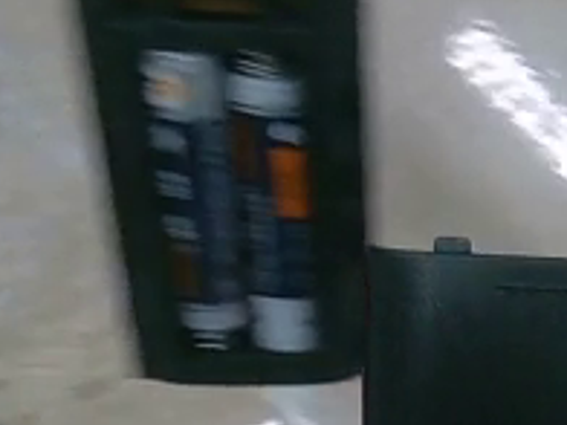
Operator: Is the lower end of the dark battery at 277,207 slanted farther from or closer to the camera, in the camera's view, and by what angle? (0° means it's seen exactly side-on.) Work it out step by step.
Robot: Ends: lower 291,352; upper 262,52
Axis, upper to lower (right, down, forward): [0.06, 0.93, 0.36]
Result: Farther from the camera by 21 deg
